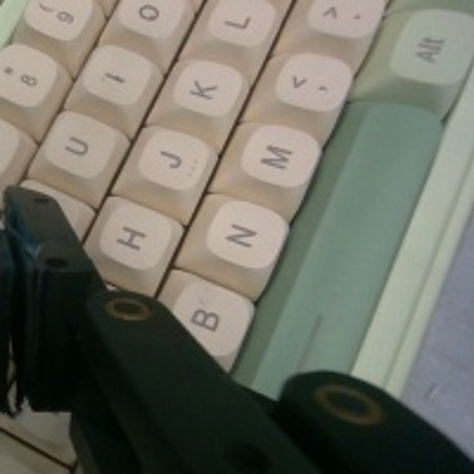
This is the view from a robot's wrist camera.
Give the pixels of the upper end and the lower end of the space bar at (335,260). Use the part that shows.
(404,105) and (275,398)

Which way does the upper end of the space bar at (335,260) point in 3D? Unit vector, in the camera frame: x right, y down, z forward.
x=0.35, y=-0.84, z=0.42

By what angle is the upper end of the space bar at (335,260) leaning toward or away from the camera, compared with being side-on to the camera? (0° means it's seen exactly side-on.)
27° away

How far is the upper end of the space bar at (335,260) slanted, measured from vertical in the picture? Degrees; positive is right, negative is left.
24

